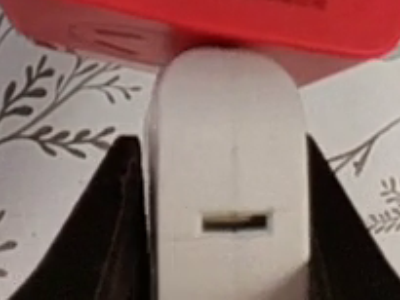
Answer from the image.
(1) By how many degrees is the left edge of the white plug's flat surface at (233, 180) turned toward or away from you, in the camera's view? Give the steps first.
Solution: Normal (right, down, forward): x=0.08, y=-0.06, z=-1.00
Result: 7° toward
